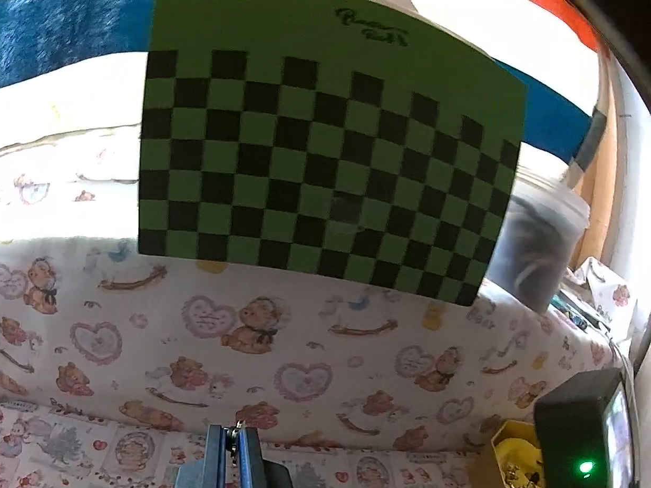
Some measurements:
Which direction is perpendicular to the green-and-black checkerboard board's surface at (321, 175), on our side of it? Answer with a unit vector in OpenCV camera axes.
(0.20, 0.32, -0.93)
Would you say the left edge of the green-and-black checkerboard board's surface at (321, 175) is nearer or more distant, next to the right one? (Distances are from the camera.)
nearer
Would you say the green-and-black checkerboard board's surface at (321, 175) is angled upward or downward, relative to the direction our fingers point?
down
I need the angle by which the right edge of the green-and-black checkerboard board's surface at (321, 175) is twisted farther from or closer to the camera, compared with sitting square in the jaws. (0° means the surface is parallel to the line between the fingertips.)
4 degrees closer
